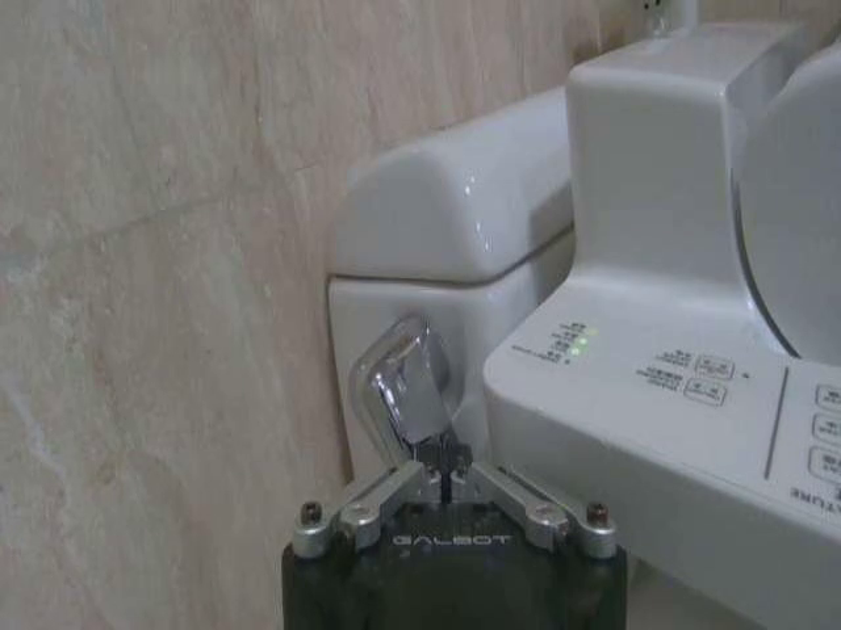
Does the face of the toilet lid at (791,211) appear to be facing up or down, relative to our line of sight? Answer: down
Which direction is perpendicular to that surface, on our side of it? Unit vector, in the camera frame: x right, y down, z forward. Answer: (-0.70, 0.34, -0.63)
